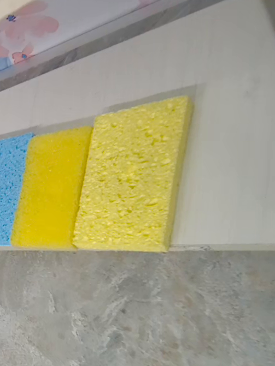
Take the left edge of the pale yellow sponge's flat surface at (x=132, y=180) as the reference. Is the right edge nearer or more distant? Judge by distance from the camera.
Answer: Nearer
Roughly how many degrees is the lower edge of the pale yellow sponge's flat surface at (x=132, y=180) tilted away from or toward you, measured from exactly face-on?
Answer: 22° toward me
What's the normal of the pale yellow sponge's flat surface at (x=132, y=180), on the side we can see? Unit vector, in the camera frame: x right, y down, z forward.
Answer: [-0.32, -0.36, -0.88]
